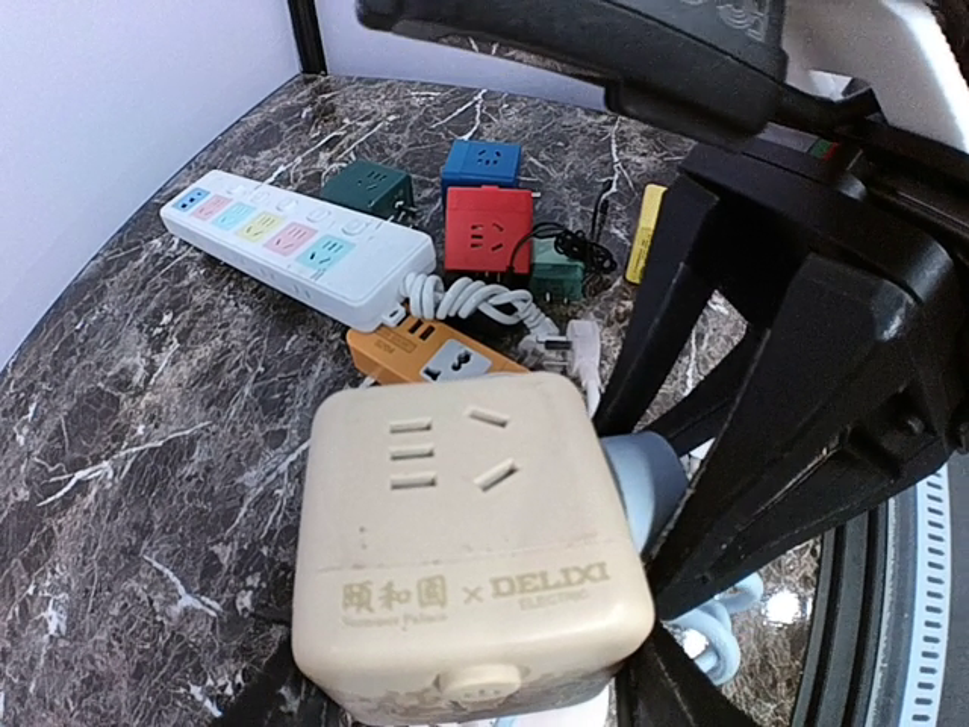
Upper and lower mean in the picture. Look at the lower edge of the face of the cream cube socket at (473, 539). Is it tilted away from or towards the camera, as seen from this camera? Towards
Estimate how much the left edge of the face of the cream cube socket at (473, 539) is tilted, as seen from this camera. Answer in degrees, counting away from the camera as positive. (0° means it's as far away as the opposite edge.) 0
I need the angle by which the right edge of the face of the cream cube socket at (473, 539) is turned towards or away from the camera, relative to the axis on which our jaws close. Away by 1°
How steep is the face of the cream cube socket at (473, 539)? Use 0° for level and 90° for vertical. 13°
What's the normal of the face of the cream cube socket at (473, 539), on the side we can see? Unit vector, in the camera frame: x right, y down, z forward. (0.01, -0.73, -0.68)
